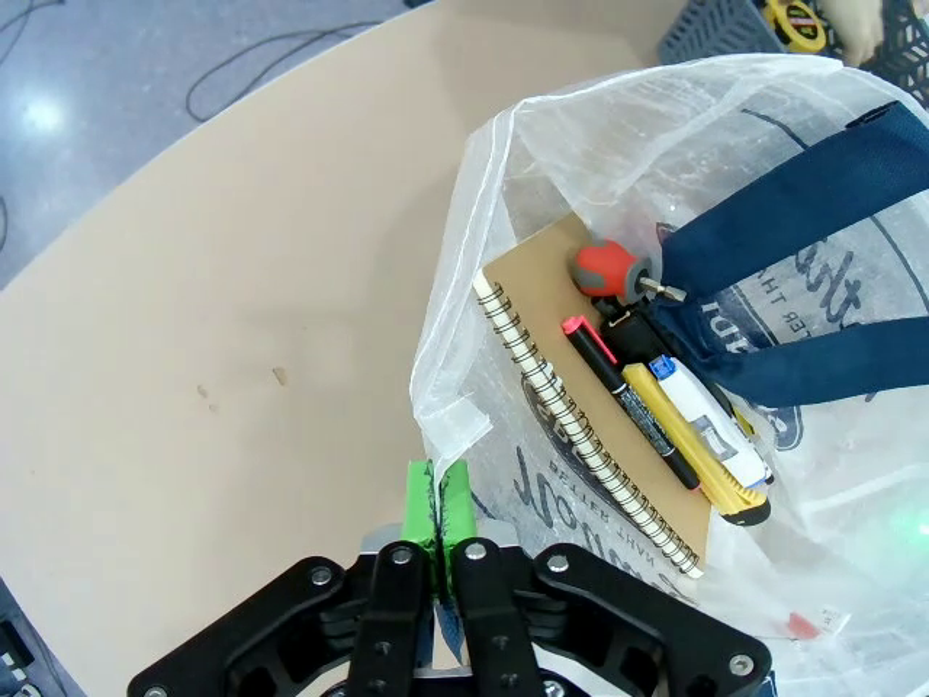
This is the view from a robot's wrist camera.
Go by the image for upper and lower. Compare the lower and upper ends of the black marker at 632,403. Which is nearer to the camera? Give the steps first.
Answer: Ends: upper 568,319; lower 694,489
Axis, lower to upper (right, down, forward): [-0.64, -0.77, -0.08]
Result: the upper end
